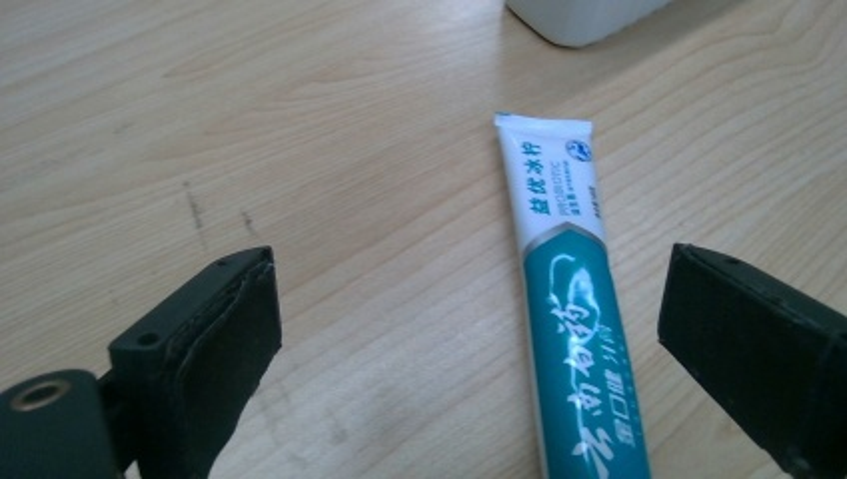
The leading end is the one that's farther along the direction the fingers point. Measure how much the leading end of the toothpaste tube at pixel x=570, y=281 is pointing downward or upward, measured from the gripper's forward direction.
Up by 40°.
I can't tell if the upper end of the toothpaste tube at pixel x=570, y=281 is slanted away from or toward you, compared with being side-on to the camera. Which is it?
Away.
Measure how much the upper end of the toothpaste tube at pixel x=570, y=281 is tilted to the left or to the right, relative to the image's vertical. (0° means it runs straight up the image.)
Left by 9°.
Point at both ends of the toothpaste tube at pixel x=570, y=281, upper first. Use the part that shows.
x=541, y=104 and x=600, y=478
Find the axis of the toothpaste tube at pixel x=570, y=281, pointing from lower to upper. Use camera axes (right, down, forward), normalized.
[0.04, -0.85, 0.53]
